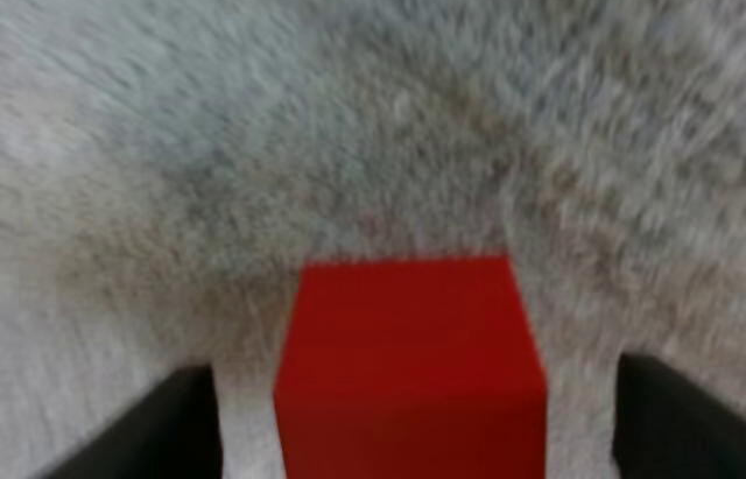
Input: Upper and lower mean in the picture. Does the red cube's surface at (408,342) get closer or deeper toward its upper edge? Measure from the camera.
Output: deeper
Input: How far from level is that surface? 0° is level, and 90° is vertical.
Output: 88°
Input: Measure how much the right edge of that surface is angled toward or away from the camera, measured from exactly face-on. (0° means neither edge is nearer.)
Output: 4° toward
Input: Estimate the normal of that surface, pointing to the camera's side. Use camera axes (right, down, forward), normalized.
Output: (-0.06, -0.89, -0.45)
